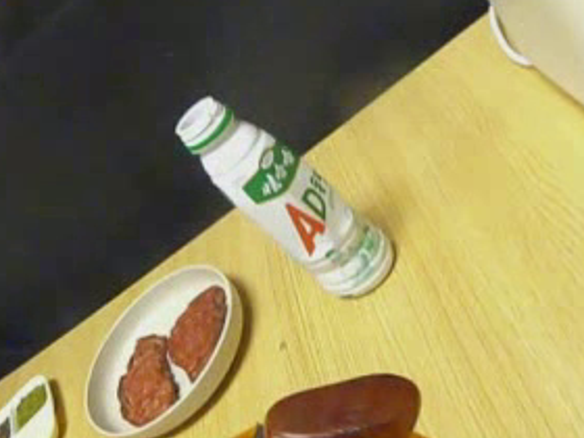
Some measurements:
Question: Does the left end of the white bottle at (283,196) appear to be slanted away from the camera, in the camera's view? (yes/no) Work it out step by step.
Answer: Ends: left (188,109); right (379,282)
Axis, right to left (right, down, forward): x=-0.64, y=-0.65, z=-0.41
Result: no

